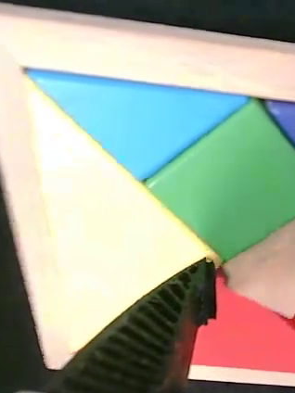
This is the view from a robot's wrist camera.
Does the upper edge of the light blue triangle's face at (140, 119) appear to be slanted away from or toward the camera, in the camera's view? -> toward the camera
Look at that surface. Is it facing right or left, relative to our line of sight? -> left
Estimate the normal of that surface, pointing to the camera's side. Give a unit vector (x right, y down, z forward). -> (-0.22, 0.58, -0.78)
